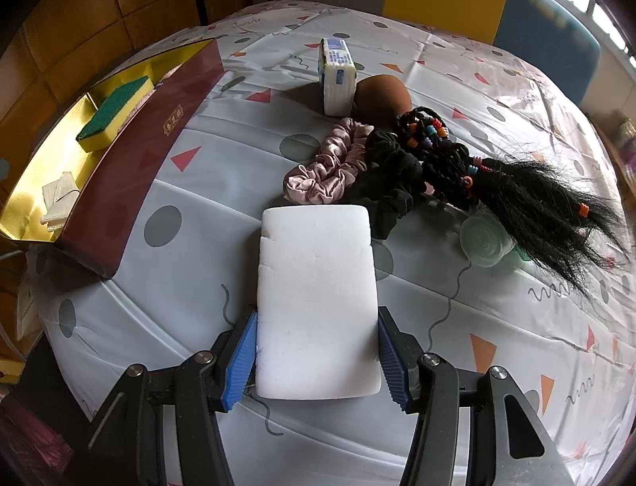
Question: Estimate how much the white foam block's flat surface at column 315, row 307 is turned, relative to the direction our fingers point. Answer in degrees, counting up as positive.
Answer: 36

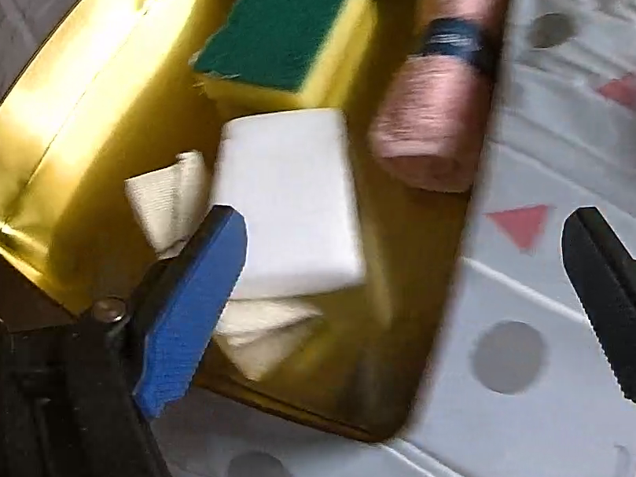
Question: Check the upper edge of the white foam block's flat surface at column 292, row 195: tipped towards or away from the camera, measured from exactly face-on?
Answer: Away.

